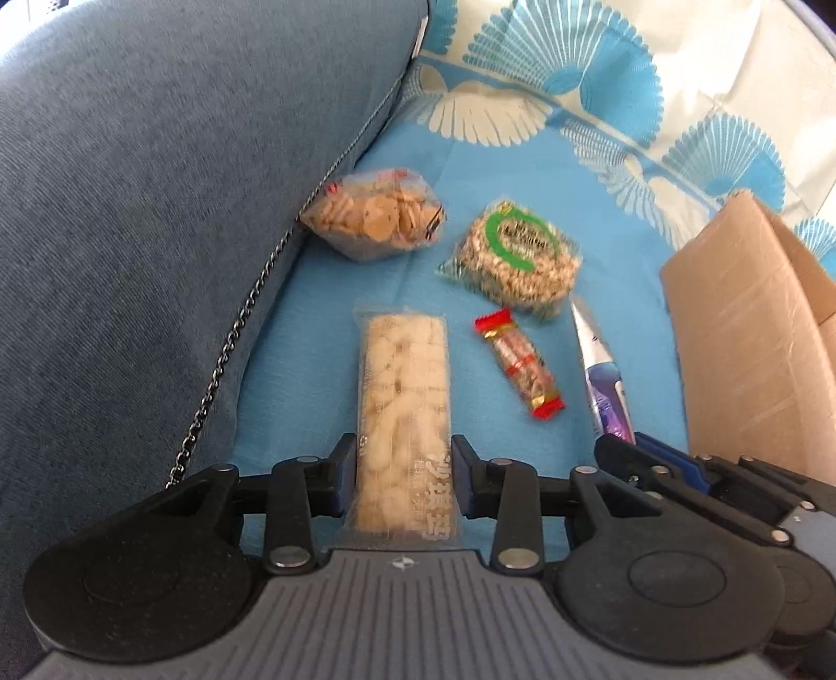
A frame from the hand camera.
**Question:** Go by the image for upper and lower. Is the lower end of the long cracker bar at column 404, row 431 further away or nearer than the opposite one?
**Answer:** Nearer.

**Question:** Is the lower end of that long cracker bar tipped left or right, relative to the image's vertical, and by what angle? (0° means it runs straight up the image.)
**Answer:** Left by 1°.

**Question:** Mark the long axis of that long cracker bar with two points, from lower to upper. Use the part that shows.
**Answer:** column 402, row 549 and column 406, row 312

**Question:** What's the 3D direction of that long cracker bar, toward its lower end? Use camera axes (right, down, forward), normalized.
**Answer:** (0.01, 0.82, -0.57)

